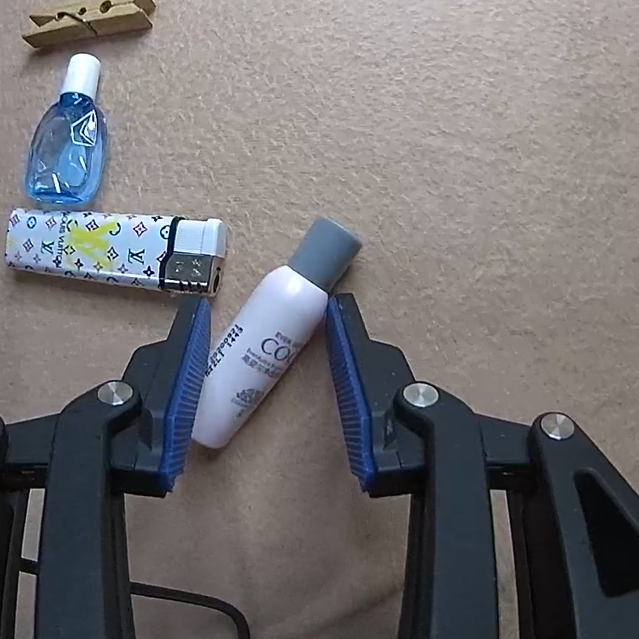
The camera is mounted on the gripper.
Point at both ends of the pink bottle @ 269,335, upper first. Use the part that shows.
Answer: 340,224 and 195,443
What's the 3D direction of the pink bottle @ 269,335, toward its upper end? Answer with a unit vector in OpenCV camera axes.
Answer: x=0.53, y=-0.85, z=-0.01
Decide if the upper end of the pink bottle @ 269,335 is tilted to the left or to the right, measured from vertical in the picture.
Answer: to the right
